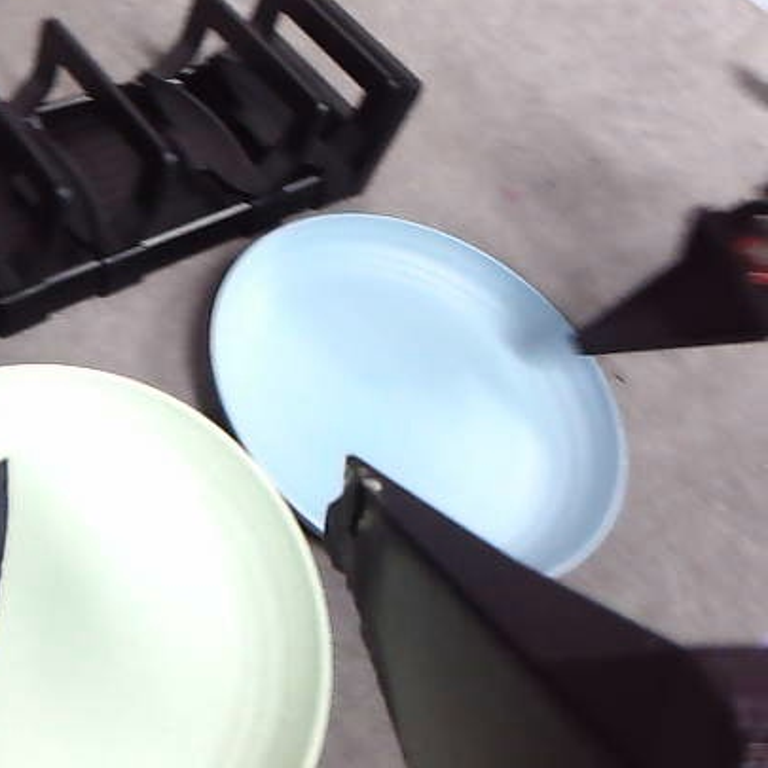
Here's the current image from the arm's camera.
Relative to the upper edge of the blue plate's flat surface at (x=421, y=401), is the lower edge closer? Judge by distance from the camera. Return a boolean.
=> true
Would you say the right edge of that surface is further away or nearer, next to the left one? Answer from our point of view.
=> further away
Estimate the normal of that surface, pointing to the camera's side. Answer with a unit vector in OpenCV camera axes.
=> (0.41, -0.51, -0.76)
